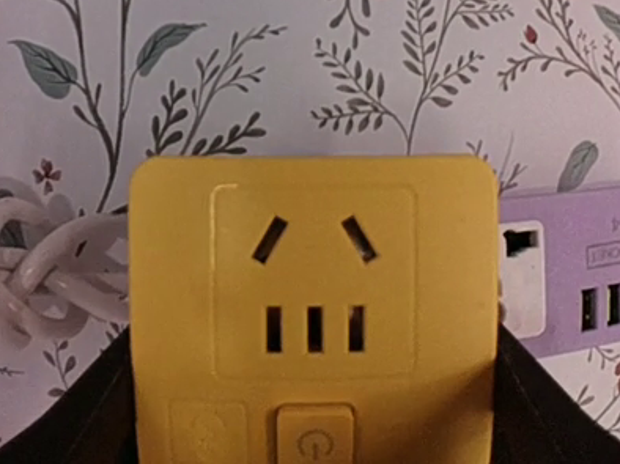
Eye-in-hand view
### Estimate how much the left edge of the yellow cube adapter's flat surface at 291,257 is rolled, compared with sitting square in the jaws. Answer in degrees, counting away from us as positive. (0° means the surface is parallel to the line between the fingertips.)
-2

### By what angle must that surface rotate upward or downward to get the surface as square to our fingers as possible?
Turn it downward by 39 degrees.

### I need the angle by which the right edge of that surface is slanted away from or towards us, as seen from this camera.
0 degrees.

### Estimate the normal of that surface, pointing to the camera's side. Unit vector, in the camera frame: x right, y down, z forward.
x=0.03, y=0.03, z=-1.00

